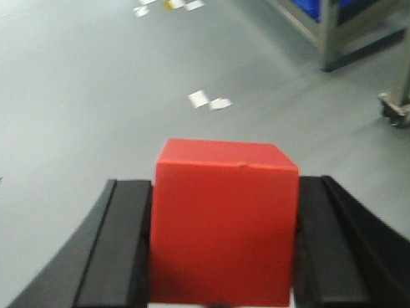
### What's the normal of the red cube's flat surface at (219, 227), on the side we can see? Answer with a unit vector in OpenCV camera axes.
[0.02, 0.36, -0.93]

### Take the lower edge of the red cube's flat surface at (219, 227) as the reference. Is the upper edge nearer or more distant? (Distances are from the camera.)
Nearer.

